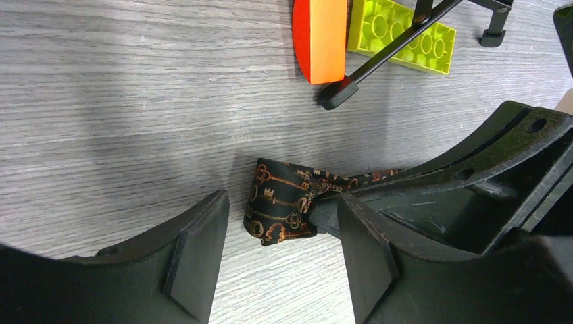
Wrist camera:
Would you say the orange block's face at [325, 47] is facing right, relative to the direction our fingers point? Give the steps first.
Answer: Normal (right, down, forward): x=0.51, y=0.33, z=-0.79
Fingers: x=0.00, y=-0.76, z=0.65
Result: Yes.
